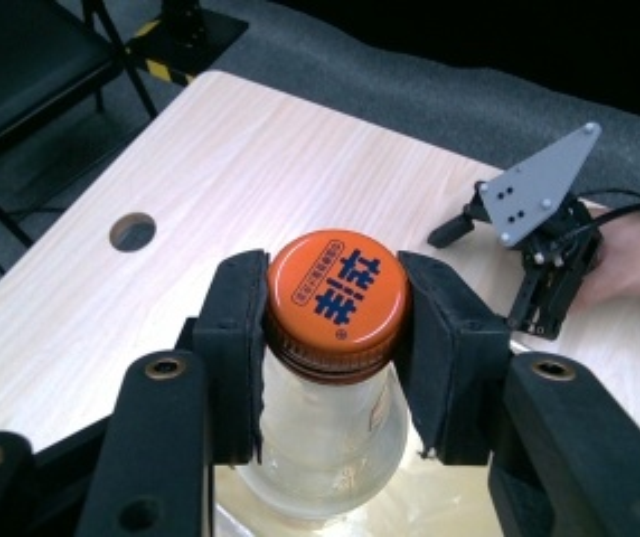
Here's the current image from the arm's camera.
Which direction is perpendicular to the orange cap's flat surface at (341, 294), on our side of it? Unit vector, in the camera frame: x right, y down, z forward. [0.04, -0.57, -0.82]
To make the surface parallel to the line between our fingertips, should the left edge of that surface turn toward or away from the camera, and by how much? Turn it 1° toward the camera
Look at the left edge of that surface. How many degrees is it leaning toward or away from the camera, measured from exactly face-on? 5° toward
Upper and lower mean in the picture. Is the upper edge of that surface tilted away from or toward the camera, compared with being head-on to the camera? Away
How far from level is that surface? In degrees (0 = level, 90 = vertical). 6°
